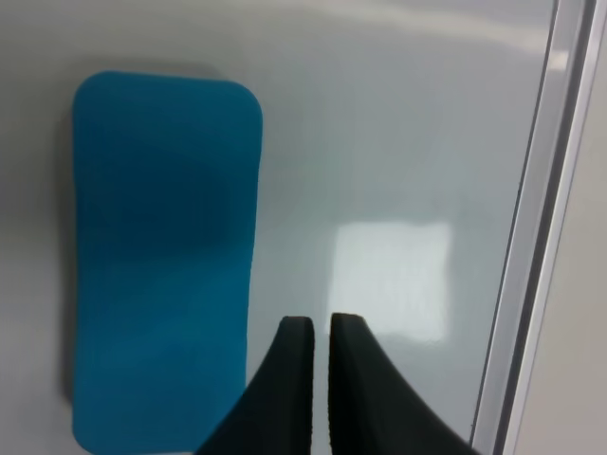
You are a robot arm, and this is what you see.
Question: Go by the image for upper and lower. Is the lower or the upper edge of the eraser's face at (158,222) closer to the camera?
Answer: upper

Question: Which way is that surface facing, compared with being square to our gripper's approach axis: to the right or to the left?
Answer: right

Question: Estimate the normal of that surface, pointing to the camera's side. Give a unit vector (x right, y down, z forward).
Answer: [0.26, 0.17, -0.95]

